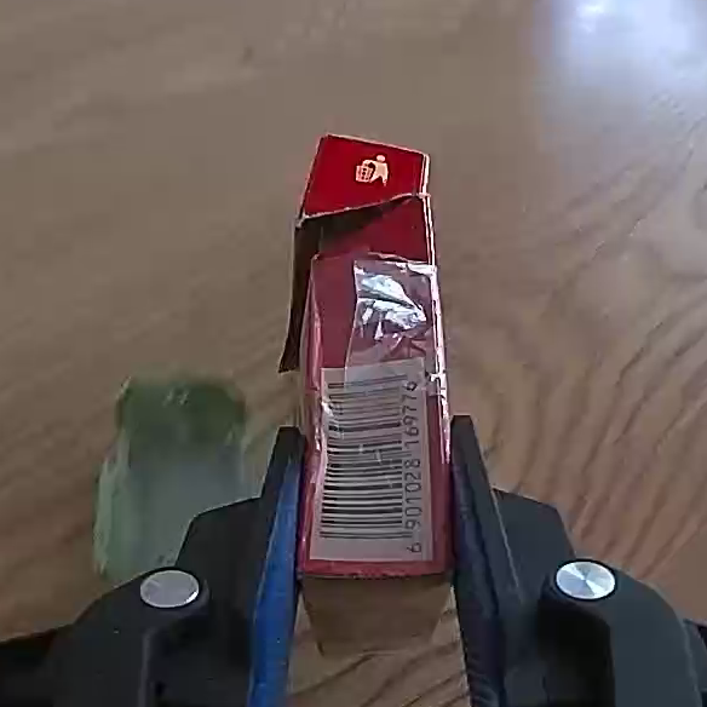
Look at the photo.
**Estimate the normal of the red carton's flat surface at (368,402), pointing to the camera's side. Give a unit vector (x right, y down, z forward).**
[-0.07, -0.59, -0.81]

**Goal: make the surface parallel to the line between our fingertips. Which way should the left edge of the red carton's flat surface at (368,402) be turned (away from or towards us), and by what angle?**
Turn it 4 degrees towards us.

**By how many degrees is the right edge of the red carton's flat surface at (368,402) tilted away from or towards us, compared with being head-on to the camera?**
4 degrees towards.

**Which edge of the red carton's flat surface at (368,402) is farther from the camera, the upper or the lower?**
Upper.

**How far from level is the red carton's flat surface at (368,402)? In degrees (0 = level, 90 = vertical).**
7 degrees.

